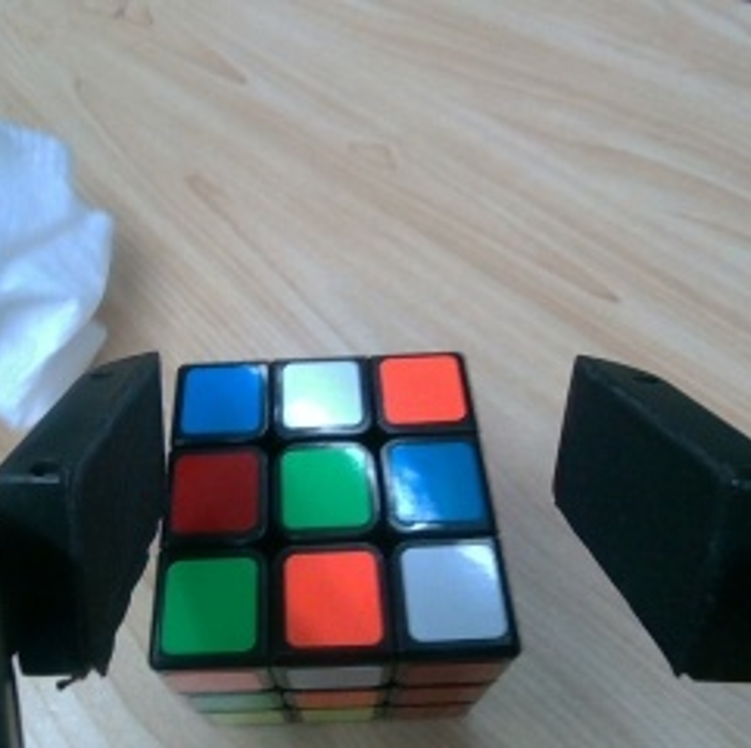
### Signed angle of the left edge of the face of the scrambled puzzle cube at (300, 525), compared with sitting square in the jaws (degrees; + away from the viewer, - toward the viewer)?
6

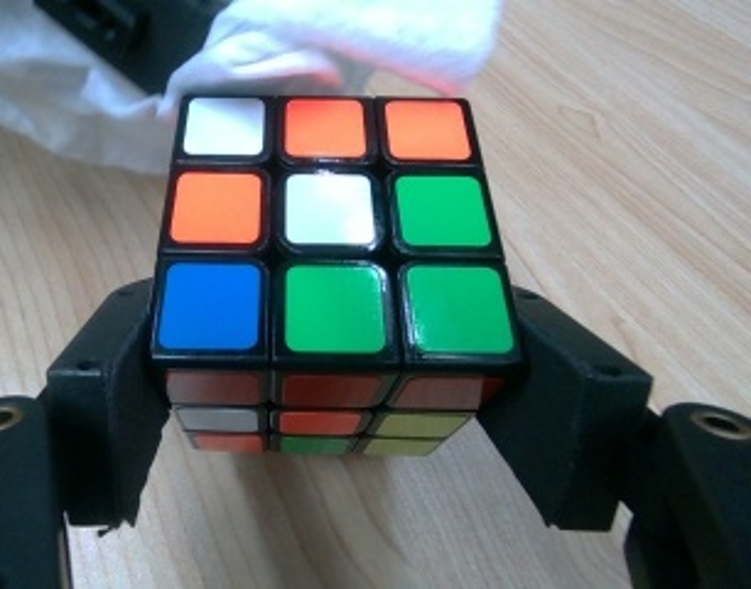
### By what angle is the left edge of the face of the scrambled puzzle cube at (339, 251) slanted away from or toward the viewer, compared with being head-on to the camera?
Toward the viewer by 8 deg.

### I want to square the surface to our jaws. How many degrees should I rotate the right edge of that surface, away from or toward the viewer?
Turn it away from the viewer by 1 deg.

